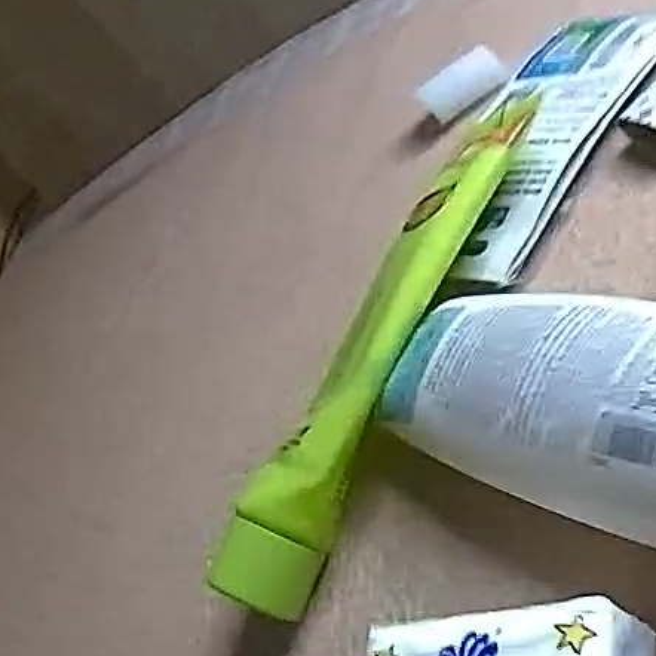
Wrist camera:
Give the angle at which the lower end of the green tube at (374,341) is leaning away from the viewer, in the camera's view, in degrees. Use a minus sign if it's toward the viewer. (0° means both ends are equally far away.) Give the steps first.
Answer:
Ends: lower (246,606); upper (527,90)
Axis, upper to lower (right, down, forward): (-0.46, 0.85, -0.26)
Result: -17
